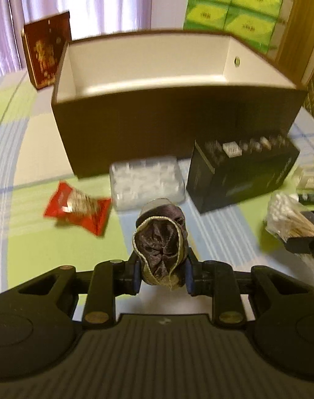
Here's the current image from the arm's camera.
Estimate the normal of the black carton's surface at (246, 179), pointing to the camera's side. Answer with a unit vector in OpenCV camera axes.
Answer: (0.31, 0.76, -0.57)
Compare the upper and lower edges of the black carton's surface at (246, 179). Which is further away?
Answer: the lower edge
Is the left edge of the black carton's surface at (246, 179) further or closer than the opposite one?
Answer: closer
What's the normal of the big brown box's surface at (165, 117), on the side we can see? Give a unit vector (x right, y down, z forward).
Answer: (0.25, 0.81, -0.52)
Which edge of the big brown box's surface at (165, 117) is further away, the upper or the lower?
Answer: the lower edge
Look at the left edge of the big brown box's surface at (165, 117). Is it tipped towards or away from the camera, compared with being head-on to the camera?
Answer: towards the camera
